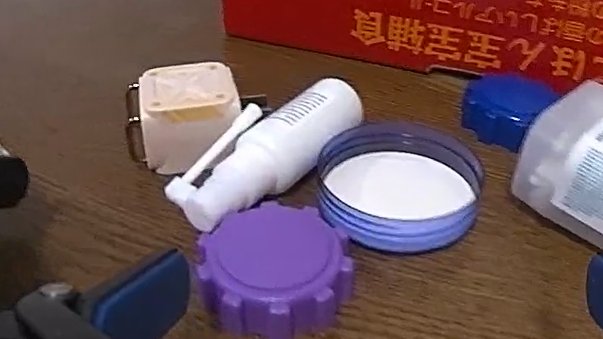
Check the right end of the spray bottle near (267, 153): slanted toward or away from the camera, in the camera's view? away
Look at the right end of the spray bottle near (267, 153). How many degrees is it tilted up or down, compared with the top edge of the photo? up by 35°
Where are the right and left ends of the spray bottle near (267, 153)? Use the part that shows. (355, 91) and (180, 215)
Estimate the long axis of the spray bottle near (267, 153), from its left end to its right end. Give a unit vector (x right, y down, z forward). (0.69, -0.52, 0.51)
